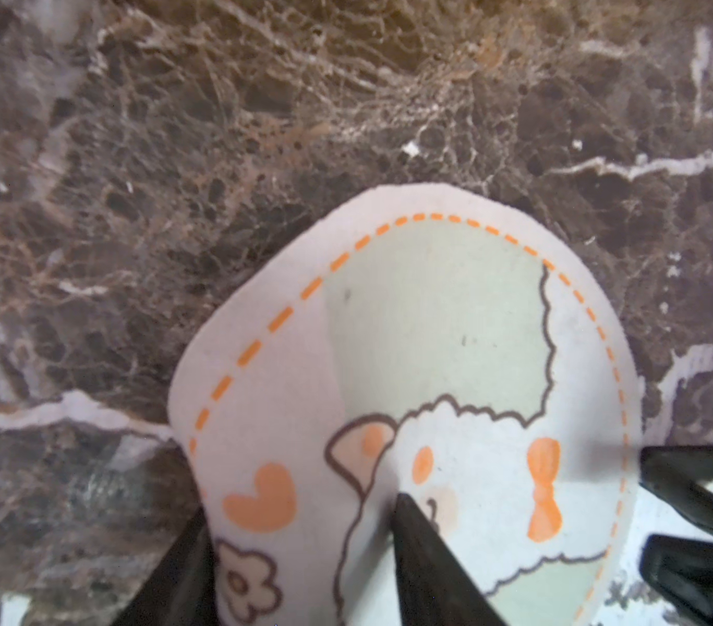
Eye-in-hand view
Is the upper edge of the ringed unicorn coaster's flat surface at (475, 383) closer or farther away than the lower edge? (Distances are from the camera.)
Closer.
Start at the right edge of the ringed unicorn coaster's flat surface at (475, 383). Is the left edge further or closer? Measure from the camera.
Closer.
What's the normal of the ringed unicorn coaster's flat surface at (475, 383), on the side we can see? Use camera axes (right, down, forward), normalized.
x=0.42, y=0.11, z=-0.90
